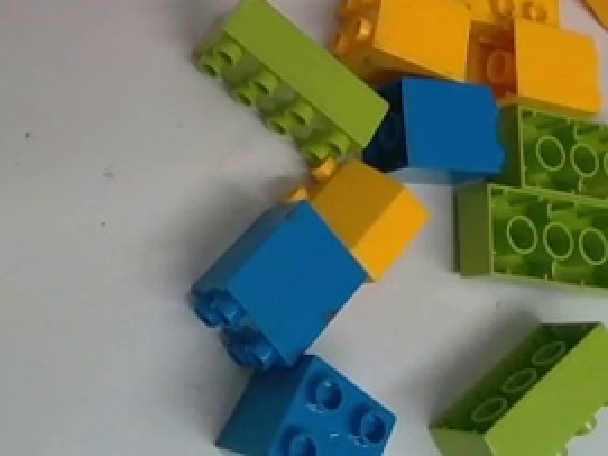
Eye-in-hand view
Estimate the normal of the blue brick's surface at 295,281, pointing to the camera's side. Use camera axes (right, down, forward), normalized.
x=0.42, y=-0.11, z=-0.90

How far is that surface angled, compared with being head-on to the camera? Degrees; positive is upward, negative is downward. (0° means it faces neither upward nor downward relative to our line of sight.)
4

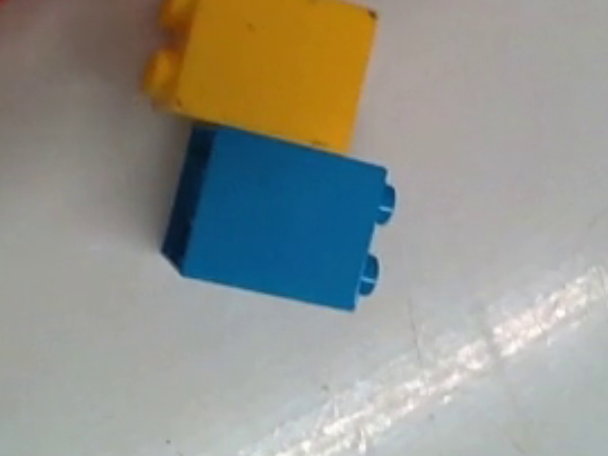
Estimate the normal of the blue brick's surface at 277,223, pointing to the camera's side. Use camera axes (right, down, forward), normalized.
x=0.28, y=0.10, z=-0.96

